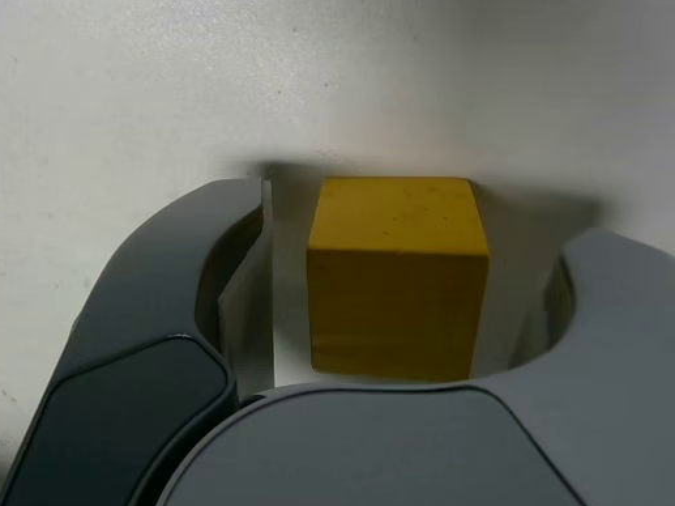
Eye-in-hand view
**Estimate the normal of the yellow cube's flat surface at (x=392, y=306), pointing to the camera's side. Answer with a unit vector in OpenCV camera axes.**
x=-0.05, y=0.43, z=-0.90

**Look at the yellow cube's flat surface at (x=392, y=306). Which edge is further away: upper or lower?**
lower

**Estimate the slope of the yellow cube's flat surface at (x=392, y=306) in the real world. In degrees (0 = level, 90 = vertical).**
9°

